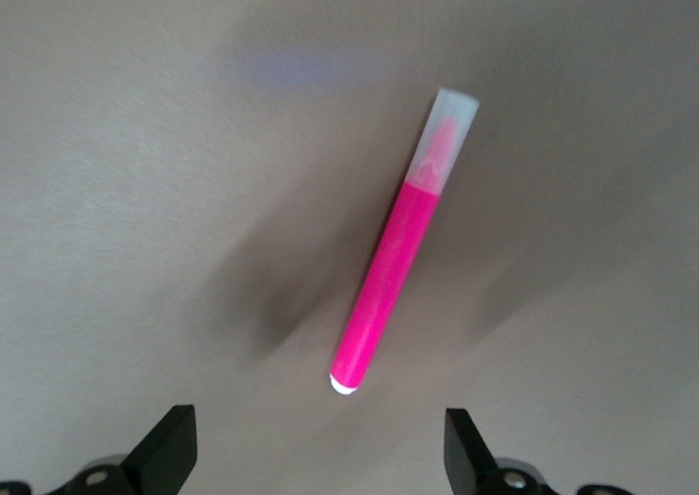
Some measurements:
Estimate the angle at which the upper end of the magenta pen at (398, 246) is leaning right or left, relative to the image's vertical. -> right by 22°
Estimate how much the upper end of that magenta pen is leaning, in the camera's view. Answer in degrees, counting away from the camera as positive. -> -15
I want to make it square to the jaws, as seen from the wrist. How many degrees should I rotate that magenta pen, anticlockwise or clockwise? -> turn it anticlockwise by 21°
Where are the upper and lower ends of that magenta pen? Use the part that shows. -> (460, 93) and (338, 392)
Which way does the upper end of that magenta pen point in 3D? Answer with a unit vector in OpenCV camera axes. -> (0.33, -0.90, -0.27)
